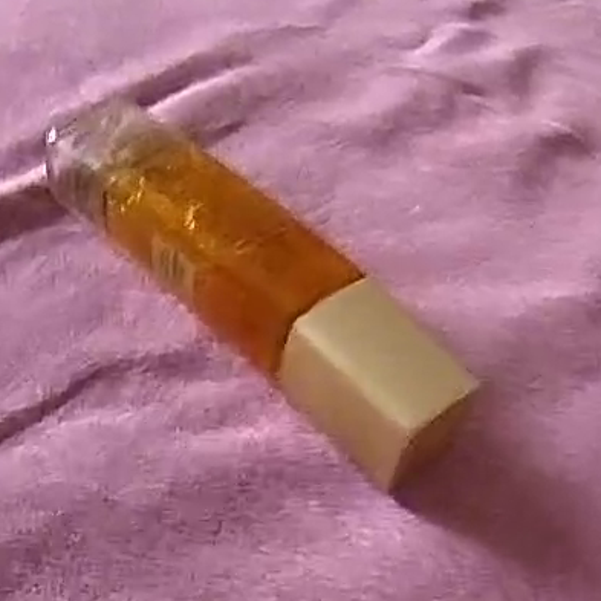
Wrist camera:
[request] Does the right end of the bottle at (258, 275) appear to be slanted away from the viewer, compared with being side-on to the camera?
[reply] No
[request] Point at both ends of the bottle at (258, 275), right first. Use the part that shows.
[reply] (440, 452) and (57, 122)
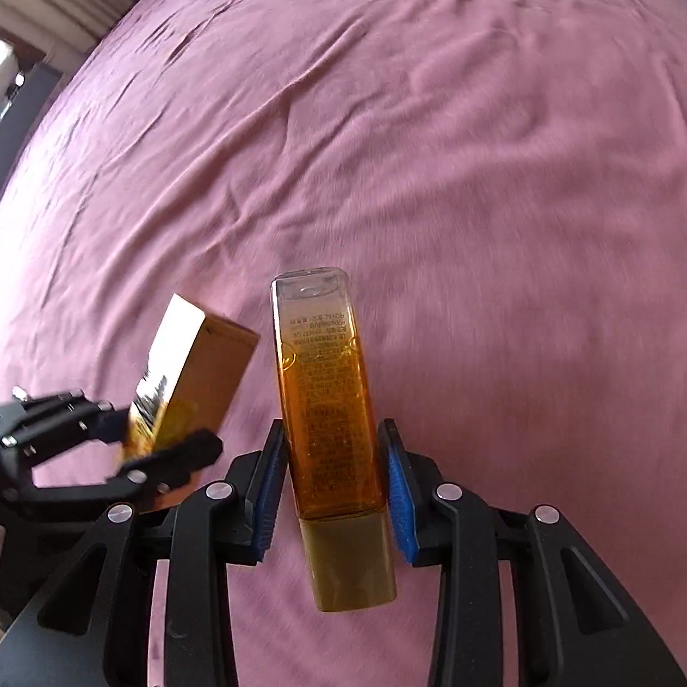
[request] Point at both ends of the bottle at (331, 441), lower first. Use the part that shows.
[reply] (357, 608) and (306, 270)
